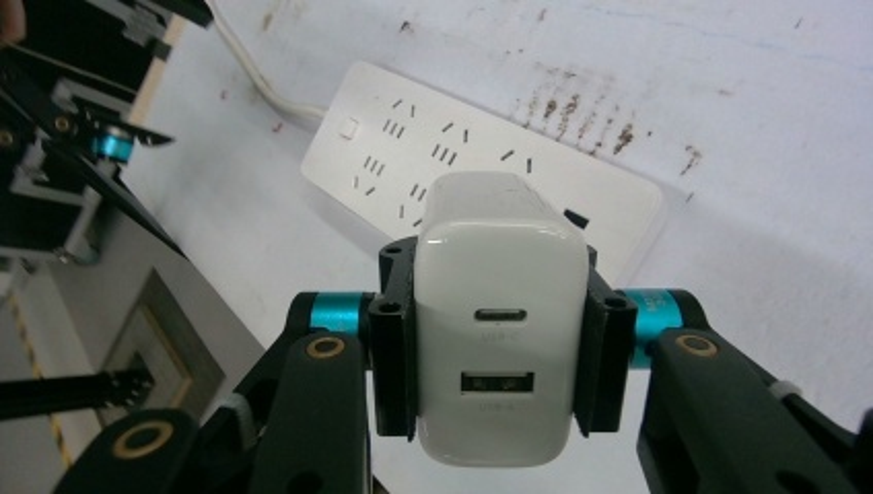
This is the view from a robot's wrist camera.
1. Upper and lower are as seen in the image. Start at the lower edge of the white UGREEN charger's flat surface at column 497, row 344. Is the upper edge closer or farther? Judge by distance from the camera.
Closer.
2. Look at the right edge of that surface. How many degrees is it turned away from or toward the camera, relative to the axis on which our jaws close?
Toward the camera by 1°.
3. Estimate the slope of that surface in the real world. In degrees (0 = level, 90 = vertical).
39°.
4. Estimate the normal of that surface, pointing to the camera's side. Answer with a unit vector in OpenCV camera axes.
[-0.02, 0.28, -0.96]
